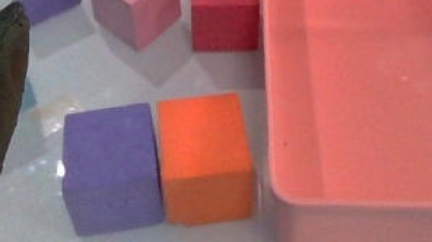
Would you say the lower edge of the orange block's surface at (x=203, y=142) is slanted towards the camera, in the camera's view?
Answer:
Yes
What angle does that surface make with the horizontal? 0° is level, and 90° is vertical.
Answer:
5°
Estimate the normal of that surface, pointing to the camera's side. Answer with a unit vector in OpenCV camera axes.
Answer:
(-0.02, -0.53, -0.85)
